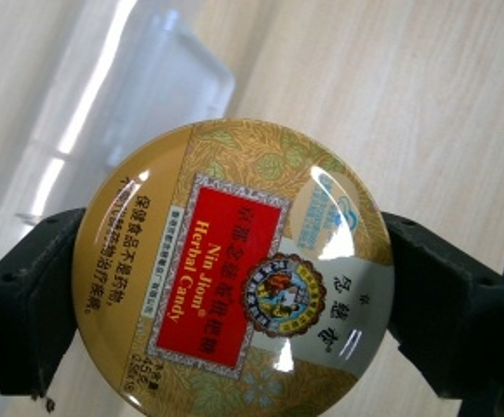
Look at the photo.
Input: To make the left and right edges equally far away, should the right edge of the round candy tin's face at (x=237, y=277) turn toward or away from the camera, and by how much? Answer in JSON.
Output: {"turn": "toward", "degrees": 6}
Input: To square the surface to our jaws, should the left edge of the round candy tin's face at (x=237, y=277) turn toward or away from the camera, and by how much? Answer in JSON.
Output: {"turn": "toward", "degrees": 1}
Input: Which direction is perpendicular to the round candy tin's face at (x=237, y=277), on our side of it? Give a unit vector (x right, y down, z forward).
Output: (0.14, 0.02, -0.99)
